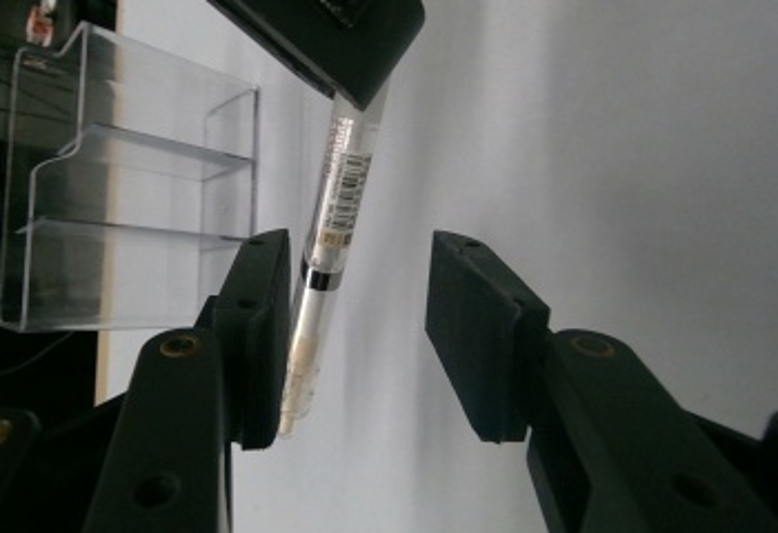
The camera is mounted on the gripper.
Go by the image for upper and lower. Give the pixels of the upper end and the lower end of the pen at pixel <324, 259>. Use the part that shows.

<363, 80> and <286, 437>

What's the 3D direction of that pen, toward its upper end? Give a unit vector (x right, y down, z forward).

x=0.24, y=-0.91, z=-0.34

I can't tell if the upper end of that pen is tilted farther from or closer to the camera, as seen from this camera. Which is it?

Closer

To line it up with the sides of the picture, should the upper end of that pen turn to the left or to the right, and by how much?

Turn it left by 12 deg

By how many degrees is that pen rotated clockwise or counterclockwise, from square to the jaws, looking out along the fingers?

CW by 12 deg

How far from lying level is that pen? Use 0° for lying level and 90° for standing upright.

9 deg

